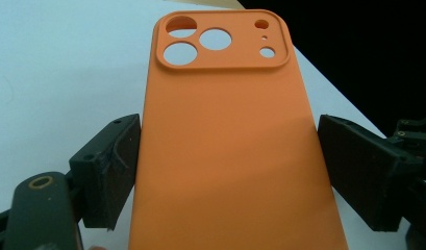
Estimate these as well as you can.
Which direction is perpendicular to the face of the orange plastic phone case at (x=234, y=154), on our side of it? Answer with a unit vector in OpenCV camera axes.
x=0.05, y=-0.41, z=-0.91
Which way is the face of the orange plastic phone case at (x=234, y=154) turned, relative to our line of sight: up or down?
up
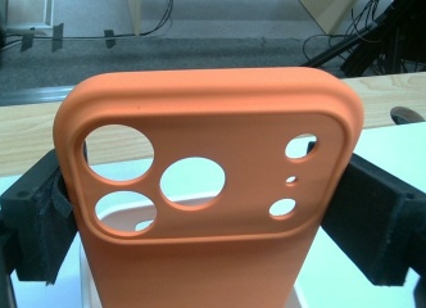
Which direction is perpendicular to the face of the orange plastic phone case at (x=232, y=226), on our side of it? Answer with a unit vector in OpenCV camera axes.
x=0.19, y=0.50, z=-0.85
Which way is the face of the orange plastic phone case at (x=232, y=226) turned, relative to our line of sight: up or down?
down
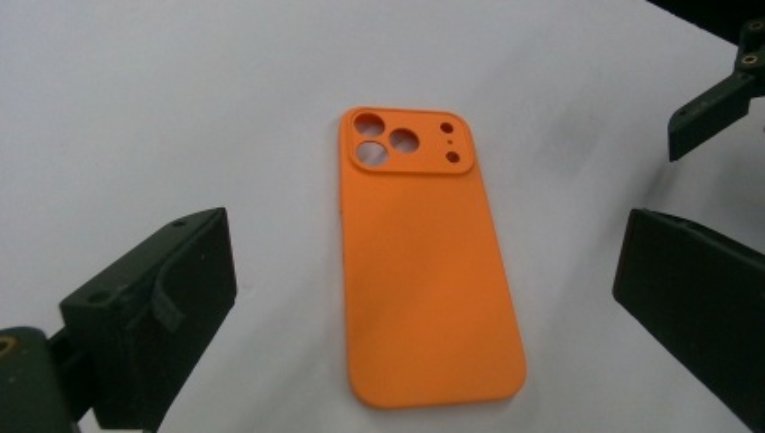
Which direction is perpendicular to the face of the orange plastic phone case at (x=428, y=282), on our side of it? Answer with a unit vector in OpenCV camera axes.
x=0.16, y=-0.46, z=-0.87
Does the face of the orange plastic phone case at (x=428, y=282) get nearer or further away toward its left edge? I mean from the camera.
nearer
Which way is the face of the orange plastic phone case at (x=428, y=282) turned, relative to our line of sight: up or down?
up
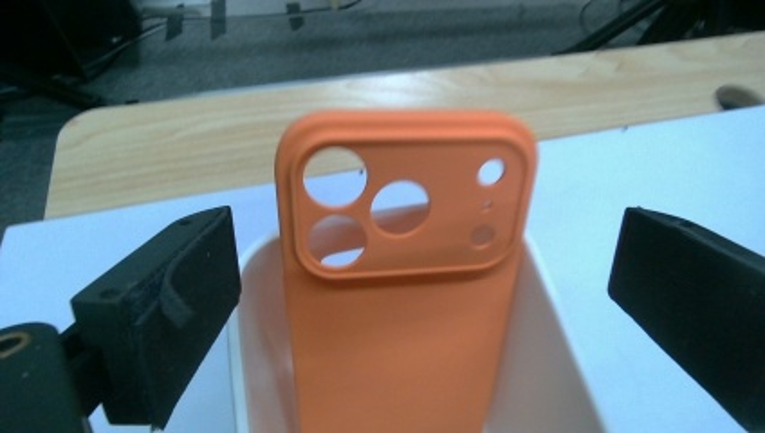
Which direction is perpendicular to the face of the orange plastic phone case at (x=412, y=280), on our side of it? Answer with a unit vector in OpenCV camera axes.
x=0.14, y=0.44, z=-0.89
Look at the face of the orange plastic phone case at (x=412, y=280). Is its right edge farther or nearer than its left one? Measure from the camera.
farther
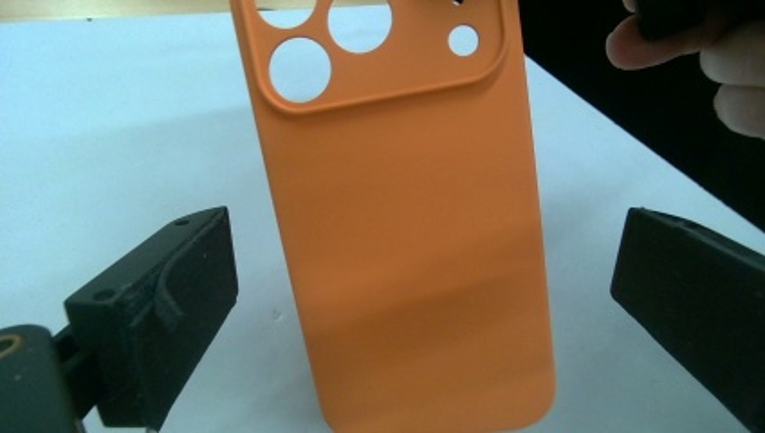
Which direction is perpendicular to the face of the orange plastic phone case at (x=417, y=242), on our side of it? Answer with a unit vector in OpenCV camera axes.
x=-0.01, y=0.18, z=-0.98
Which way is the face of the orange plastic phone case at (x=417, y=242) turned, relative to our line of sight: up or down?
down
